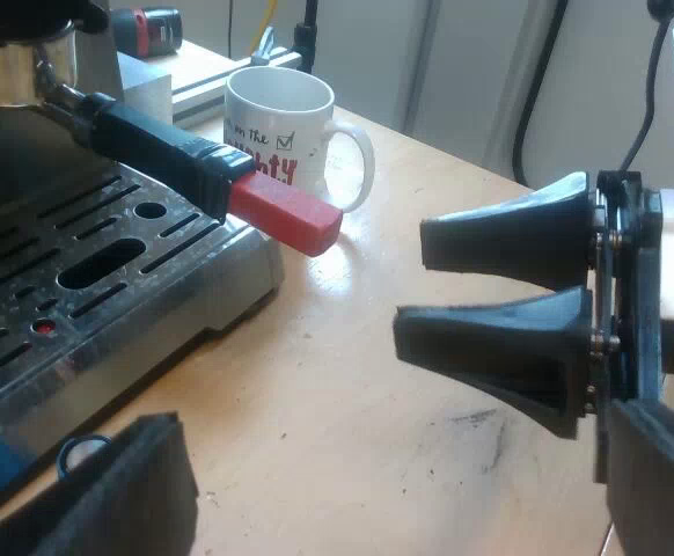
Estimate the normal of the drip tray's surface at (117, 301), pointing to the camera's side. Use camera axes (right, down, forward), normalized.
(0.15, -0.78, -0.61)
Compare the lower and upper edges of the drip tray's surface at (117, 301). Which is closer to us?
the lower edge
